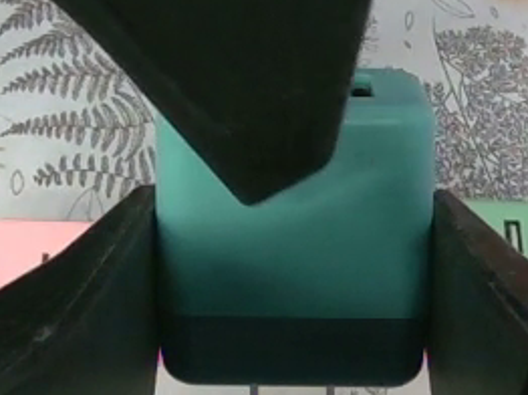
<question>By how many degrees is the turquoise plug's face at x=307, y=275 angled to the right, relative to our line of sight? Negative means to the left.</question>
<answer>2</answer>
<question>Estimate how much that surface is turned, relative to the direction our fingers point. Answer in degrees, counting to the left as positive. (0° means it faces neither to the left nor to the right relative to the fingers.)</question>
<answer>-2</answer>
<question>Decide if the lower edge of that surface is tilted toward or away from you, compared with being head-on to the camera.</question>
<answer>away</answer>
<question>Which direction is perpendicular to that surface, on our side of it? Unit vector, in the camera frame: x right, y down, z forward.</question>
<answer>x=-0.01, y=0.40, z=-0.92</answer>
